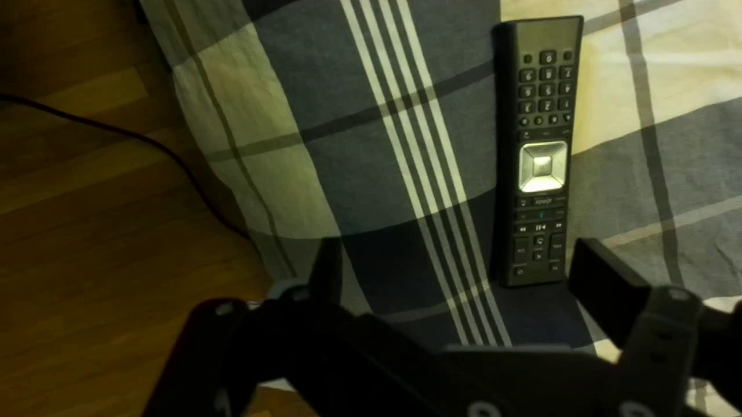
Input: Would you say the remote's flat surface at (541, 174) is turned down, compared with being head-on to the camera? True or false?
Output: true
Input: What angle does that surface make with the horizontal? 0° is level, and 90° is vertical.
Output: 1 deg
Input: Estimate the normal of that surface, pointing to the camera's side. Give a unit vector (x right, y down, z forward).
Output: [0.05, 0.30, -0.95]
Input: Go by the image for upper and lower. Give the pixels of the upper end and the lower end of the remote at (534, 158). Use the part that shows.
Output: (543, 17) and (526, 288)
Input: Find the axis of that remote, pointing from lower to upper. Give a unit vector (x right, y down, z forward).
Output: [-0.06, -0.95, -0.31]
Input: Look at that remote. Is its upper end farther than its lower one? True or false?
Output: false
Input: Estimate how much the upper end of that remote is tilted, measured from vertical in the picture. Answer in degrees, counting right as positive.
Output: 4
